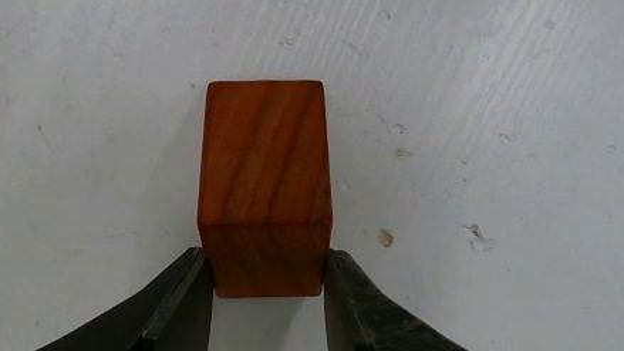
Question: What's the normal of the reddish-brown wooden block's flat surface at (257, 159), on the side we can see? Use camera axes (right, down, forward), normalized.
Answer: x=0.07, y=-0.41, z=-0.91

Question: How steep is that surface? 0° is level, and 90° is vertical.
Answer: 37°

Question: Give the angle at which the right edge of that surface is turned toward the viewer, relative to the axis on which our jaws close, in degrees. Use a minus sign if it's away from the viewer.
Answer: -2

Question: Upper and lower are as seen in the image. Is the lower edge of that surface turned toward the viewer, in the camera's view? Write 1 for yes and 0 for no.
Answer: 1

